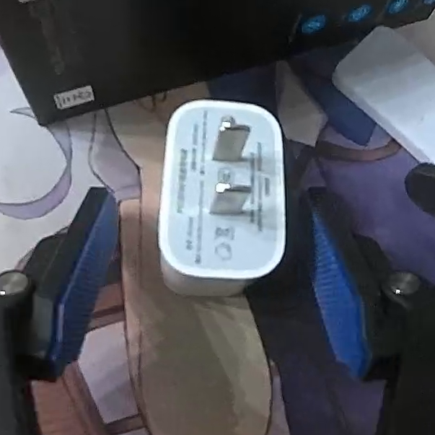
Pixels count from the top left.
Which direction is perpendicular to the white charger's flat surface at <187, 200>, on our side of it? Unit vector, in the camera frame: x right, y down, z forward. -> x=0.04, y=-0.22, z=-0.97
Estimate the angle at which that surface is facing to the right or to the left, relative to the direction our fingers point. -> 0°
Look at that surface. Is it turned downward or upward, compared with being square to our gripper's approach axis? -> upward
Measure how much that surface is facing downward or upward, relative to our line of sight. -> 15° upward
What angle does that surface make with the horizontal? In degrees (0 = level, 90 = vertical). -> 5°
